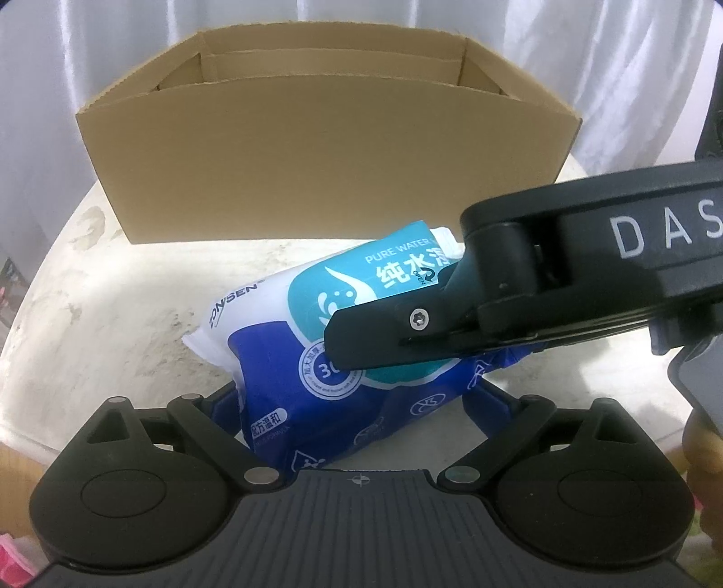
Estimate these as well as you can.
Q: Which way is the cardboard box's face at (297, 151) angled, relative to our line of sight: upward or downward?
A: downward
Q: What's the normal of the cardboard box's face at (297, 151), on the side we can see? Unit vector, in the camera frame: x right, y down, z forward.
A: x=0.02, y=0.83, z=-0.56
